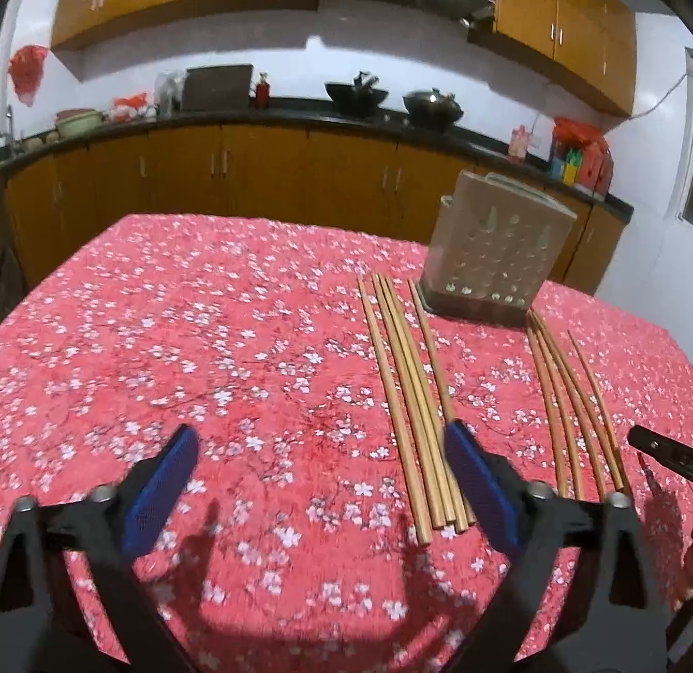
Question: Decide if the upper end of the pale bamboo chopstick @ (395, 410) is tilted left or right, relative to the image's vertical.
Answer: Left.

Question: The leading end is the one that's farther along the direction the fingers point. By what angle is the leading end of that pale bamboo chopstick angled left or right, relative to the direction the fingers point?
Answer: 3° left.

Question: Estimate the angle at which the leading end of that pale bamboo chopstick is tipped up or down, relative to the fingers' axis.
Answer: 25° up.

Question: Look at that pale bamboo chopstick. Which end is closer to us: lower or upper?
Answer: Lower.

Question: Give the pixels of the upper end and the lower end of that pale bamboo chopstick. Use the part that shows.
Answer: (357, 276) and (426, 544)

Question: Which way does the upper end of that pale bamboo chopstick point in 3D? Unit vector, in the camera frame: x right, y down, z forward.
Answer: (-0.12, -0.65, 0.75)

